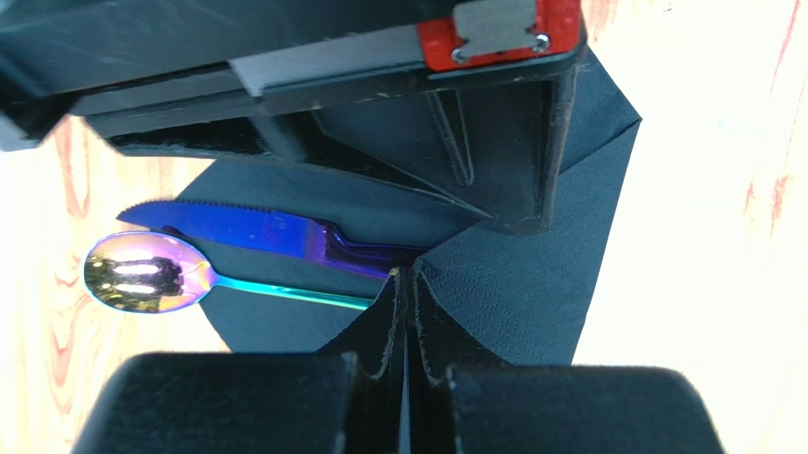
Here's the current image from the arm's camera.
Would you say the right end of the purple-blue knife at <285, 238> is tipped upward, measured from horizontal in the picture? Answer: No
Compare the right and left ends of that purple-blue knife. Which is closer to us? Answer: The right end
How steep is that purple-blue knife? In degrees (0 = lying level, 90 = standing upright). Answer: 0 degrees
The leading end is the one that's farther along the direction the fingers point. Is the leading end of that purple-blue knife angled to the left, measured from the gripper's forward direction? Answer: Yes
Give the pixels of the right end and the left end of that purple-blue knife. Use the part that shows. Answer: <422, 269> and <121, 201>
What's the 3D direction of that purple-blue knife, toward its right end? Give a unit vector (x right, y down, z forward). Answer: (0.95, 0.19, -0.24)
